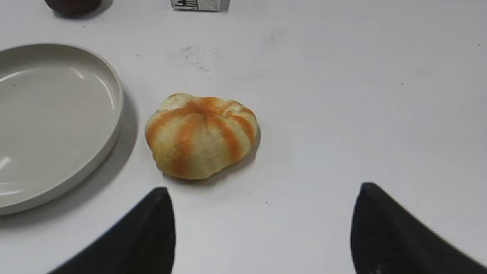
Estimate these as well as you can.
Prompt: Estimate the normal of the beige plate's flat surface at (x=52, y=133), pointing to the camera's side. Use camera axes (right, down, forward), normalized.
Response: x=-0.09, y=-0.56, z=-0.82

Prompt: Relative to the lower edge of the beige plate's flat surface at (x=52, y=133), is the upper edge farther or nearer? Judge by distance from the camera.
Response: Farther

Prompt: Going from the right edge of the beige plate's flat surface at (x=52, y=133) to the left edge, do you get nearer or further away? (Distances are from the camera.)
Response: Further away

